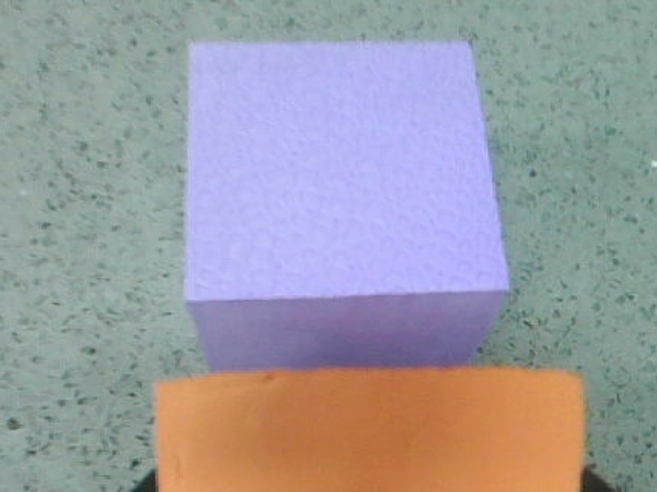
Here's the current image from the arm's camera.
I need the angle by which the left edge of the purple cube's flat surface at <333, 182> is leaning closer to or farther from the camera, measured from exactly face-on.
0°

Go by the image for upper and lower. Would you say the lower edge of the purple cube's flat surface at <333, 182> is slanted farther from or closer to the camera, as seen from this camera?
Closer

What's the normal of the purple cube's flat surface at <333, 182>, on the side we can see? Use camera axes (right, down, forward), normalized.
x=0.00, y=-0.52, z=-0.86

